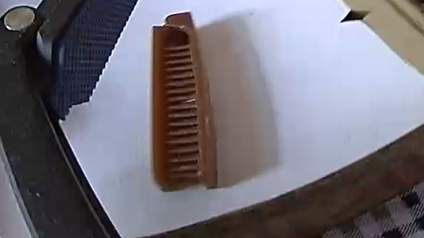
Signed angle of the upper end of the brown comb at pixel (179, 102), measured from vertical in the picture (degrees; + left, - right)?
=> 4
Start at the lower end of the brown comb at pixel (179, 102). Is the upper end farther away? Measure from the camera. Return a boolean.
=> true
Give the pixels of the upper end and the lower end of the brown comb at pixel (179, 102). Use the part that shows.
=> (175, 11) and (187, 190)
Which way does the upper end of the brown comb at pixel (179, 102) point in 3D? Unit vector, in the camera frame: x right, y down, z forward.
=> (-0.07, -0.83, 0.55)
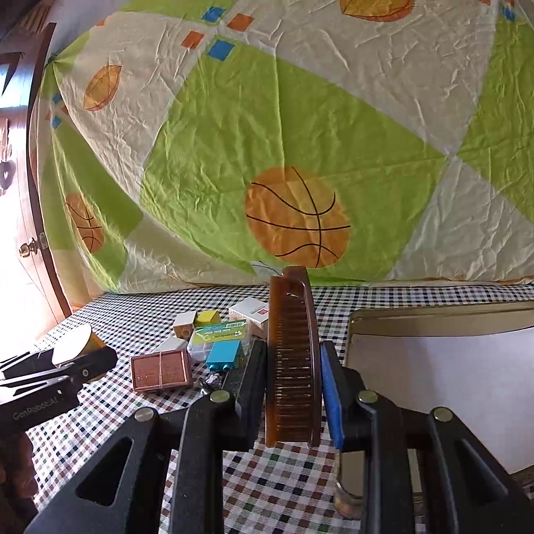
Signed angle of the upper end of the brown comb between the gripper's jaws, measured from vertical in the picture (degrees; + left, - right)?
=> 2
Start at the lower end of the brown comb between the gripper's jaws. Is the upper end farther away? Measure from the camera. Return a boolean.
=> true
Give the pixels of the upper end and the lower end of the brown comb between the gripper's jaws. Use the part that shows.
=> (290, 266) and (295, 447)
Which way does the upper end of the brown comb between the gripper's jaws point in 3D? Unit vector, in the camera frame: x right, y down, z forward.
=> (0.03, -0.77, 0.63)
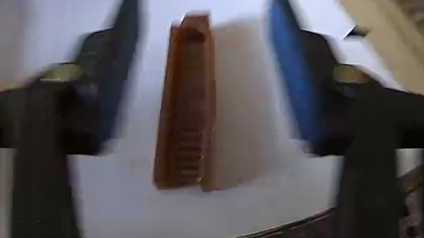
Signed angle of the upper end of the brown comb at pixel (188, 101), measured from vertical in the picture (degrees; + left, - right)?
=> -2
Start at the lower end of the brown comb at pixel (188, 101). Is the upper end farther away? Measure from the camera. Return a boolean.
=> true
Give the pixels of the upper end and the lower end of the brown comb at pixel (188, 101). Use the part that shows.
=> (192, 11) and (184, 191)
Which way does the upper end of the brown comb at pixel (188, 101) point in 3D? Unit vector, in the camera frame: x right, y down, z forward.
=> (-0.01, -0.89, 0.46)
